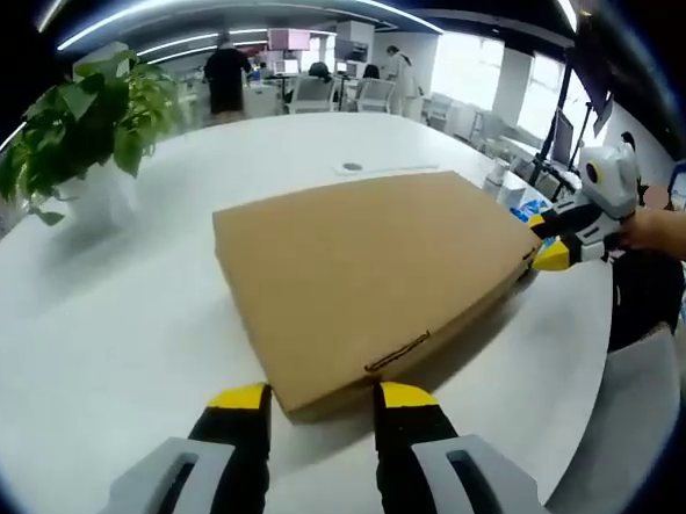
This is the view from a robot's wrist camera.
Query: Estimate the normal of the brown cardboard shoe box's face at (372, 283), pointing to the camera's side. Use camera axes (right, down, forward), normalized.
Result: (0.12, -0.70, -0.71)
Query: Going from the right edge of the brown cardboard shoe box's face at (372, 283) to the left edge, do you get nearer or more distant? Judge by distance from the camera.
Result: Nearer.
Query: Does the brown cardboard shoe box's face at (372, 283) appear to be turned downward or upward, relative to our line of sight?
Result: Up.
